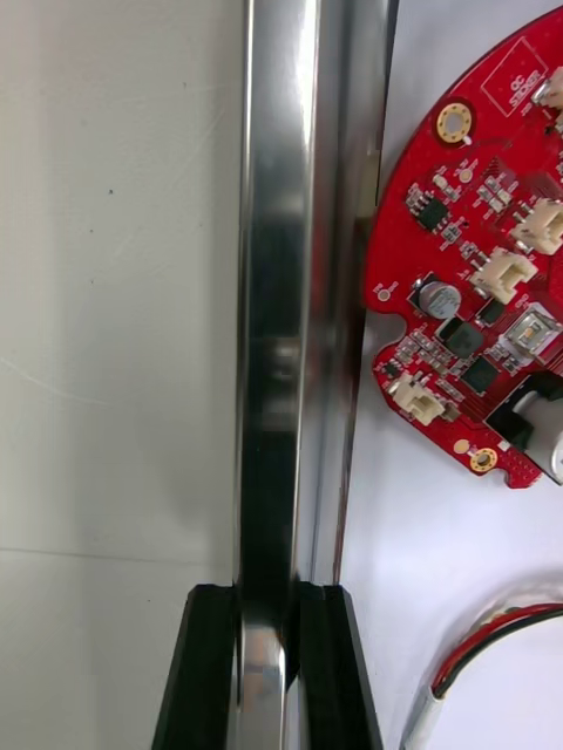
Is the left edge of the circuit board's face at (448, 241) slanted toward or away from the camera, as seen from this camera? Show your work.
Normal (right, down, forward): x=0.09, y=0.35, z=-0.93
Result: Toward
